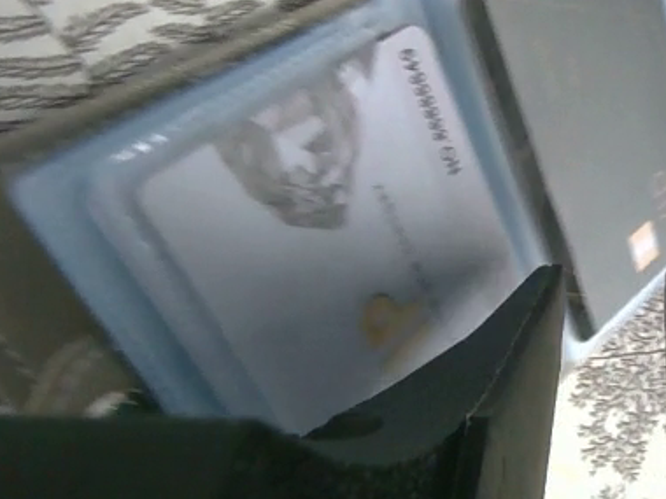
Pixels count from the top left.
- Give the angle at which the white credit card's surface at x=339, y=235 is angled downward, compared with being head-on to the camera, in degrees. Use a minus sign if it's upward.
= 11
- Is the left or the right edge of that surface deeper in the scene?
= right
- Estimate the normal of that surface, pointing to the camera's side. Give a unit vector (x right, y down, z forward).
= x=0.50, y=0.18, z=-0.85
